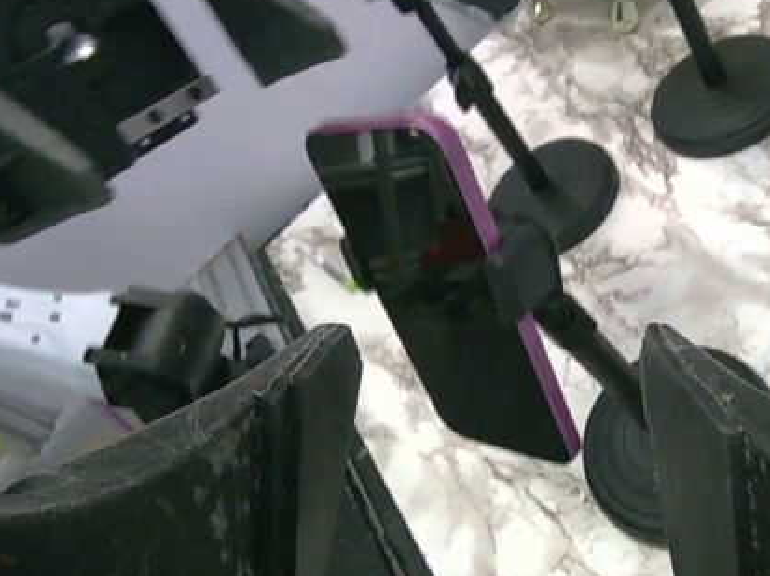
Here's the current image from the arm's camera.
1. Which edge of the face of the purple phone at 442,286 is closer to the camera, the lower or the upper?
upper
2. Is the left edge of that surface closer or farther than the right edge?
farther
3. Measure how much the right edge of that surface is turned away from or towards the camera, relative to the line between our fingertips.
towards by 33°
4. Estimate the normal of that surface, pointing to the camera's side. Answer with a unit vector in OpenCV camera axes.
(-0.65, 0.58, -0.49)
